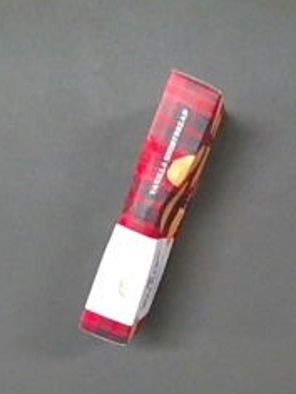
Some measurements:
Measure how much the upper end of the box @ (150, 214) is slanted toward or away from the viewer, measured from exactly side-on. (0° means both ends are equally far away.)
toward by 2°
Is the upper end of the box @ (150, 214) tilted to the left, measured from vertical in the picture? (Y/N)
N
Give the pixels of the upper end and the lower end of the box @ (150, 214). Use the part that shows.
(201, 81) and (103, 337)
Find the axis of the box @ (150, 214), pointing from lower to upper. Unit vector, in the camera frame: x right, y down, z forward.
[0.37, -0.93, -0.01]
